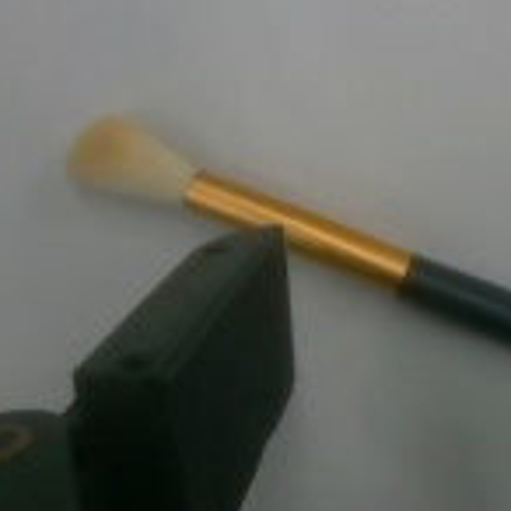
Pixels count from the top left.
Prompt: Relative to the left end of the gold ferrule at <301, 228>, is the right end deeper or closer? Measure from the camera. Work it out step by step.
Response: Ends: right <407, 270>; left <190, 182>
Axis, left to right (right, down, forward): (0.89, 0.38, -0.24)
Result: Closer

